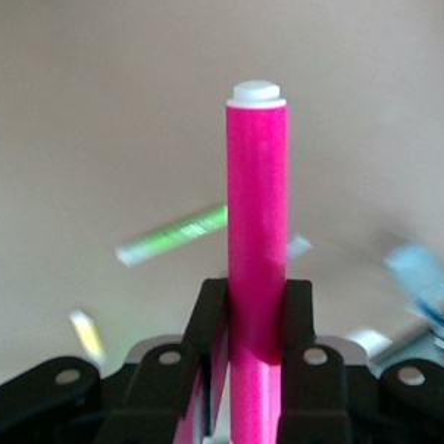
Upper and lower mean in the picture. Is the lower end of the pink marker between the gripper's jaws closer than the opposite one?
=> No
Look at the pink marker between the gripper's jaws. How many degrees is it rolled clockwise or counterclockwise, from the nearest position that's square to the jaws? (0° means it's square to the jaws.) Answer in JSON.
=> {"direction": "clockwise", "degrees": 2}
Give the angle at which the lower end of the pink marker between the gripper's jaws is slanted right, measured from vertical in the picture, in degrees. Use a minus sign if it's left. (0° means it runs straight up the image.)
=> 0
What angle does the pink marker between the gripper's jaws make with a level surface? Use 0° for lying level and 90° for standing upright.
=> 33 degrees
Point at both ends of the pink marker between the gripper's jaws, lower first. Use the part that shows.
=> (255,443) and (255,81)
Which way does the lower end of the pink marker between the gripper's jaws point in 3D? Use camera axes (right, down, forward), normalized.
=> (0.02, 0.90, 0.44)
